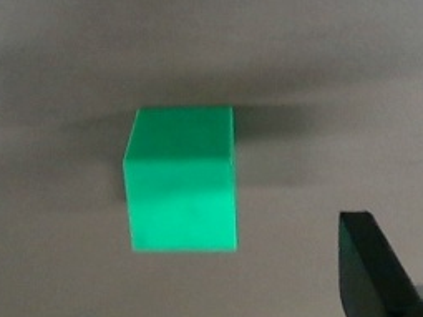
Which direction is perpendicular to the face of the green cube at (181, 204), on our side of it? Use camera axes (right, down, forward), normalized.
x=-0.08, y=0.47, z=-0.88

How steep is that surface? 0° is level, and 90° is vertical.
7 deg.

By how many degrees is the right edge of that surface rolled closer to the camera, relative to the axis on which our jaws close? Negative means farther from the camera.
6

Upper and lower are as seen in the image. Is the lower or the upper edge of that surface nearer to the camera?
Upper.

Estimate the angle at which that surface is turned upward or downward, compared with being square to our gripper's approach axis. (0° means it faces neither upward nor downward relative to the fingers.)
Down by 7 deg.

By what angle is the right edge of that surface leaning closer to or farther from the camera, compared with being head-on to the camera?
Closer by 8 deg.

